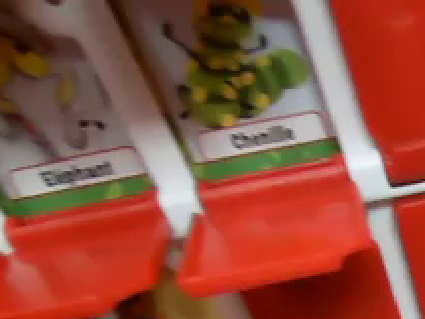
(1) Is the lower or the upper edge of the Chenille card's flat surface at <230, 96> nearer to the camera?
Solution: upper
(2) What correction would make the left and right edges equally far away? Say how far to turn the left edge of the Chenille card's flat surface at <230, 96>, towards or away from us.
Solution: turn it towards us by 7°
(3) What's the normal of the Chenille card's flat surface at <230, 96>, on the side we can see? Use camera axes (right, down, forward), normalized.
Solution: x=-0.14, y=0.33, z=-0.93
